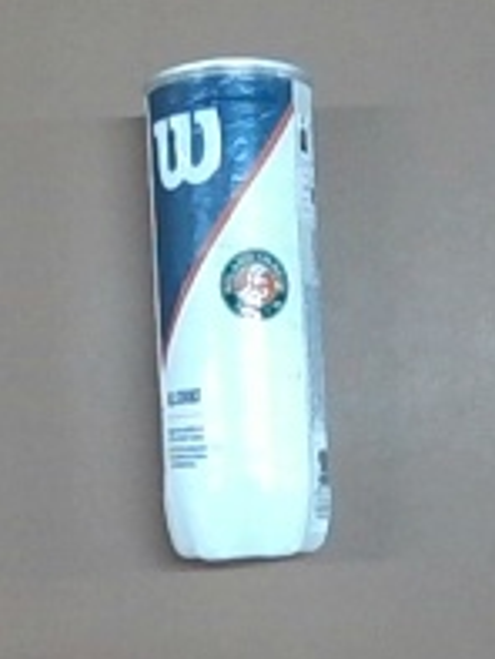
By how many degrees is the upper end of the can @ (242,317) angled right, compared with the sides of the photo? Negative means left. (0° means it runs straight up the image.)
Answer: -3
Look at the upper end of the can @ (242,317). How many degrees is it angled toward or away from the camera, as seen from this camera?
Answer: 7 deg away from the camera
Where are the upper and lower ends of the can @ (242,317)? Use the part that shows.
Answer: (230,59) and (254,558)
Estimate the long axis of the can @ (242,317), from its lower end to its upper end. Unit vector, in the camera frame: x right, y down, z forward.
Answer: x=-0.05, y=-0.99, z=0.11
